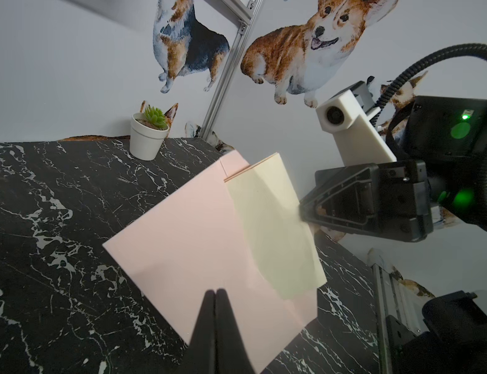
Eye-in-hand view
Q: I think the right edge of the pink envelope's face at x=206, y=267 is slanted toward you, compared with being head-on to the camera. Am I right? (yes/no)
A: No
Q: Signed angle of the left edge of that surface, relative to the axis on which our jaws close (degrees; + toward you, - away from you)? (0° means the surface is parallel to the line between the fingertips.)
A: 25
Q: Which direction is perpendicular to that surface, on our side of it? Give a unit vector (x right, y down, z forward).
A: [0.53, -0.04, -0.85]
